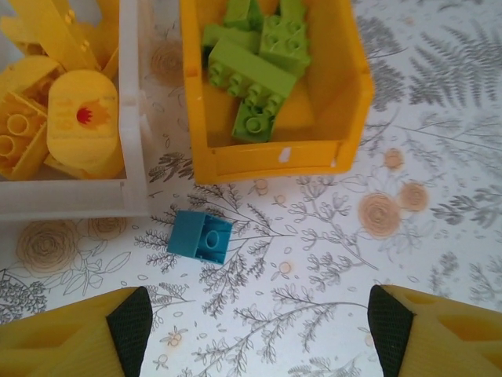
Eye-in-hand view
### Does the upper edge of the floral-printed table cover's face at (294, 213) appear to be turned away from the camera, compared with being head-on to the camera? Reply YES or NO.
YES

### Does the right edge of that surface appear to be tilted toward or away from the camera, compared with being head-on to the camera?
Away

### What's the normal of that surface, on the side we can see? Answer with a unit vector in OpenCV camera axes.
x=0.18, y=-0.22, z=-0.96

